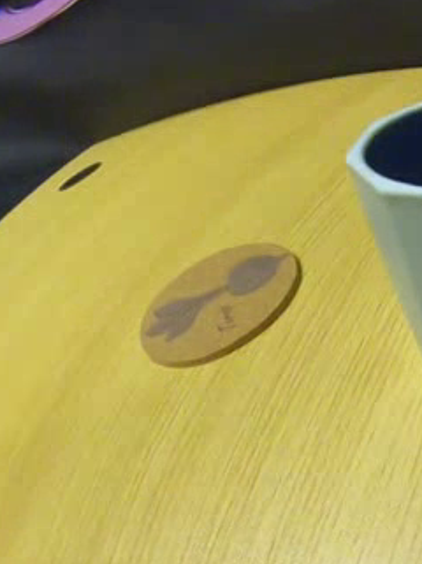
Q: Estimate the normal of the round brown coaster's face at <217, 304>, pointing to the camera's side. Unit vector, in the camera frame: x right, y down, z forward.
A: x=-0.50, y=-0.68, z=-0.53
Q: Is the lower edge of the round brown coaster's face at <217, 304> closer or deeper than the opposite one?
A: closer
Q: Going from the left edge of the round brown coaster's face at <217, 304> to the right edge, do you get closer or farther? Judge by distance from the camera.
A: closer
